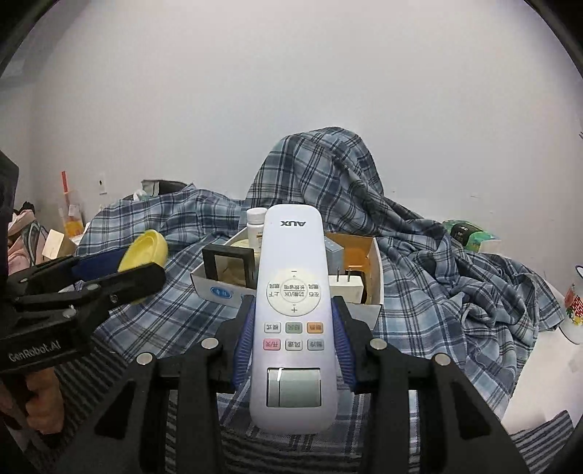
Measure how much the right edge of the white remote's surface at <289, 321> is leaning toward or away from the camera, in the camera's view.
Away by 1°

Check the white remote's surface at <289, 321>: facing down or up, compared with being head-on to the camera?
Up

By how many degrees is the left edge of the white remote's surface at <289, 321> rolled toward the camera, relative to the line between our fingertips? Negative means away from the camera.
1

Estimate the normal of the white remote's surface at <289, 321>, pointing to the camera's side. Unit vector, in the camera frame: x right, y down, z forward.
(0.02, -0.69, -0.72)

